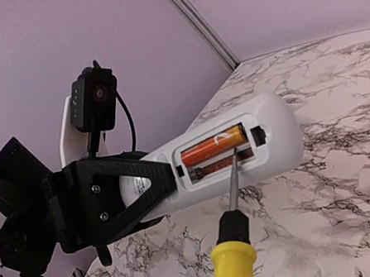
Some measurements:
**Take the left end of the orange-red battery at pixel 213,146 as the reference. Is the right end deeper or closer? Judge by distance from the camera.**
closer

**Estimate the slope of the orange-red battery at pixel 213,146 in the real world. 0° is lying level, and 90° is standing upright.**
2 degrees

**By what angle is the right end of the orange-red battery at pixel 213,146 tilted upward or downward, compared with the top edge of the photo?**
up by 25 degrees

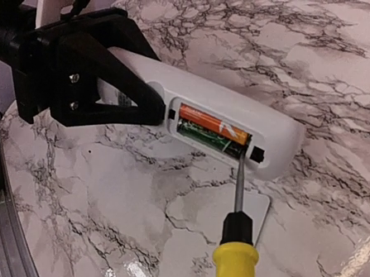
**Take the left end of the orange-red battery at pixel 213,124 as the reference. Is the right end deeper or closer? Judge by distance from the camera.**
closer

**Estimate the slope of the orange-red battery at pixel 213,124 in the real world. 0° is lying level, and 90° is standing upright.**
19 degrees

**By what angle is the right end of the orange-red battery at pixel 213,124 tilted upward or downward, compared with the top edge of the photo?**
down by 25 degrees

